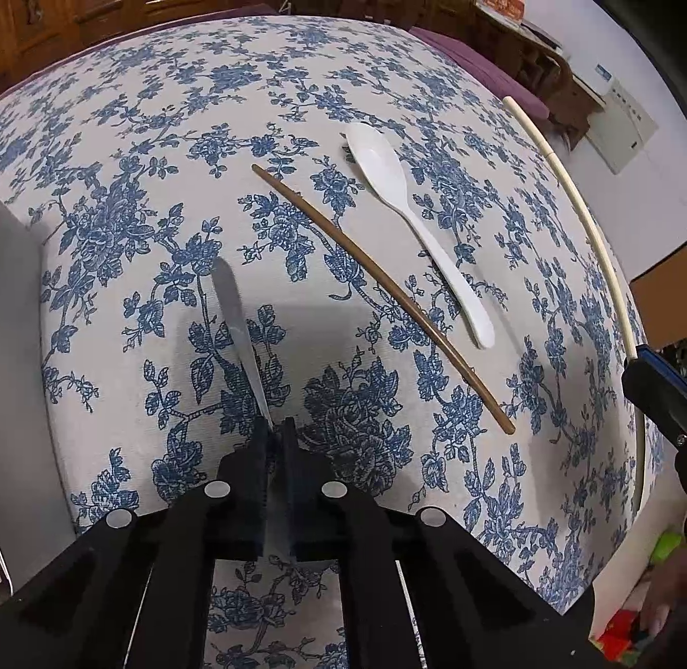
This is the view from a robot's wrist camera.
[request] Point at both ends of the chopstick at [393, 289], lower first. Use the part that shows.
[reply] [512, 434] and [251, 165]
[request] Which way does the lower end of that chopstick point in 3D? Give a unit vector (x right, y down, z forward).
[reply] x=0.68, y=0.73, z=-0.07
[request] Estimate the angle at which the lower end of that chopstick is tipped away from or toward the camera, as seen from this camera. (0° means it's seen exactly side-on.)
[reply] toward the camera by 5°
